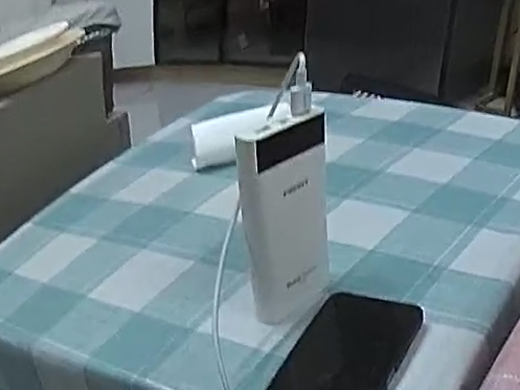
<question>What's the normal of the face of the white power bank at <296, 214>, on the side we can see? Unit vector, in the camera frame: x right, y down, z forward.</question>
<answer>(0.65, 0.21, -0.73)</answer>
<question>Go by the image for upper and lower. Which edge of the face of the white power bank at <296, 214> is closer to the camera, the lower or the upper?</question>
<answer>upper</answer>
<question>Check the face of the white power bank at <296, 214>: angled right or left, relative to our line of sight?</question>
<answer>right</answer>
